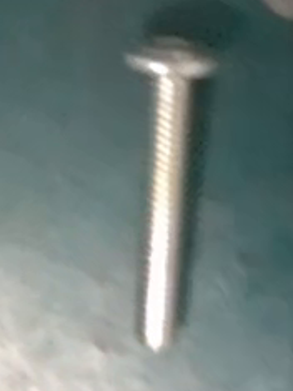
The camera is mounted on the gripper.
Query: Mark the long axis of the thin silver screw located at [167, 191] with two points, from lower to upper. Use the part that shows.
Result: [157, 350] and [178, 37]
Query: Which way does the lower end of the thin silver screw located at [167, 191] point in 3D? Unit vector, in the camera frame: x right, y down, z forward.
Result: x=-0.07, y=0.96, z=0.26
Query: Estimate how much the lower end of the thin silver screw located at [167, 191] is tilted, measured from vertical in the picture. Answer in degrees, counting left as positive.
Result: 4
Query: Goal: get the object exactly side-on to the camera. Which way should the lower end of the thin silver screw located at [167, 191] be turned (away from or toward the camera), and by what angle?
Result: Turn it toward the camera by 15 deg
